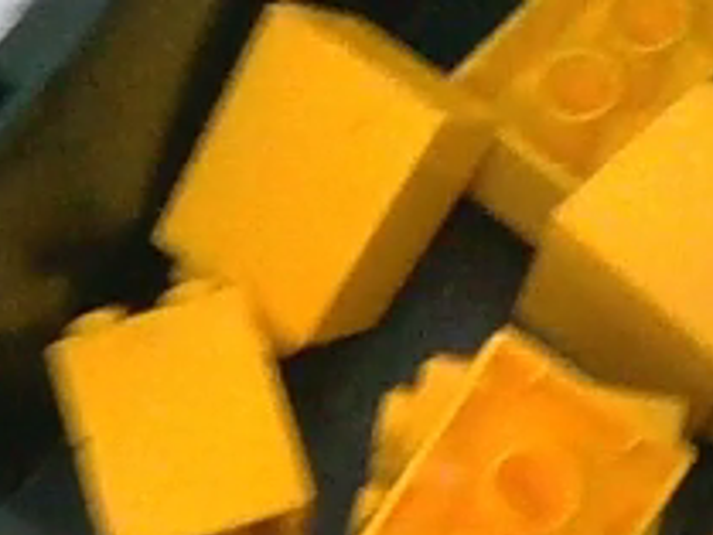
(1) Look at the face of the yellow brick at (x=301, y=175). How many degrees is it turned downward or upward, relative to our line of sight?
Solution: 6° downward.
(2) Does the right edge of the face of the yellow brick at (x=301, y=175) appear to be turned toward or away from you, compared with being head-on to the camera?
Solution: Toward me.
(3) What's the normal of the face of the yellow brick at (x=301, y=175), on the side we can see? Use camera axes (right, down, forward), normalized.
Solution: (-0.32, 0.14, -0.94)
